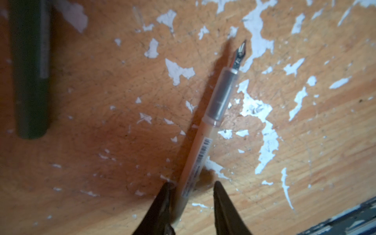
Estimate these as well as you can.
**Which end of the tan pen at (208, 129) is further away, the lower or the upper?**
Lower

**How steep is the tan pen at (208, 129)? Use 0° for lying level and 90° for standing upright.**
2°

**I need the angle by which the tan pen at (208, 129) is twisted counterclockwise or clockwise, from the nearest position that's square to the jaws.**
Clockwise by 21°

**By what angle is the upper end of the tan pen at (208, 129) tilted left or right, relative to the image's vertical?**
Right by 22°

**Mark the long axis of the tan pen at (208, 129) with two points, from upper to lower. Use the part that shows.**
(243, 40) and (170, 224)

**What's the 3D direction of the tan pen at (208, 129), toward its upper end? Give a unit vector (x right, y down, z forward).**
(0.35, -0.91, -0.23)

